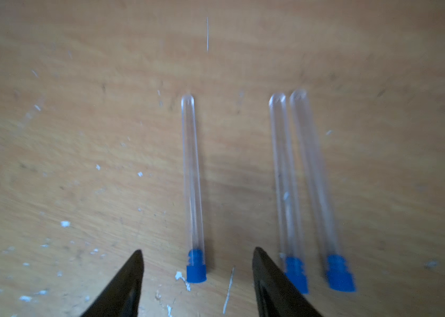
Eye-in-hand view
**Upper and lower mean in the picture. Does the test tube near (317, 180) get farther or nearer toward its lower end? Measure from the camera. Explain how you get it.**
Ends: lower (340, 291); upper (298, 89)
Axis, upper to lower (right, down, forward): x=0.04, y=0.94, z=-0.33
Result: nearer

